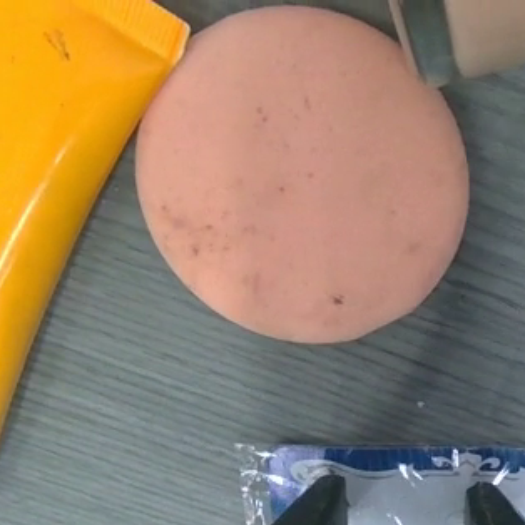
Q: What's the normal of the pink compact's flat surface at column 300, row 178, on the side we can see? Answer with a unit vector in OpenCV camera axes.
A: [-0.21, 0.29, -0.93]
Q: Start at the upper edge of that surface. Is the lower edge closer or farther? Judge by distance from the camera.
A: Farther
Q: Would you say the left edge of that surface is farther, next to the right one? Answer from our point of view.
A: Yes
